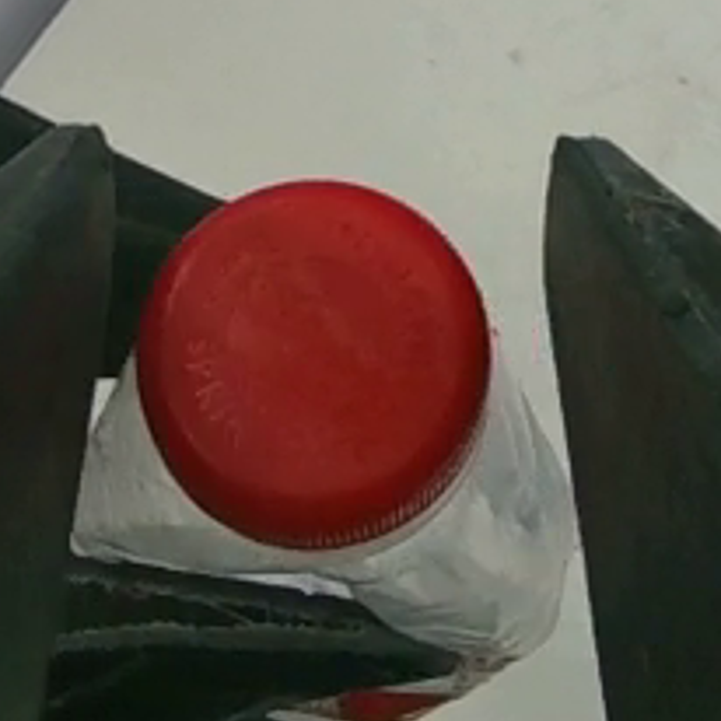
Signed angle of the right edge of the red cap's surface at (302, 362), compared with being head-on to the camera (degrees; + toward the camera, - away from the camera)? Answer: 8
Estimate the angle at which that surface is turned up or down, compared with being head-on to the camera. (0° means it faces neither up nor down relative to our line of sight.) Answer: 13 degrees up
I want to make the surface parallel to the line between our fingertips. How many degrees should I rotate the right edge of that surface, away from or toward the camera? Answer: turn it 6 degrees away from the camera
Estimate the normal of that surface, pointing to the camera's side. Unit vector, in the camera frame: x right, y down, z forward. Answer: [-0.10, -0.23, -0.97]
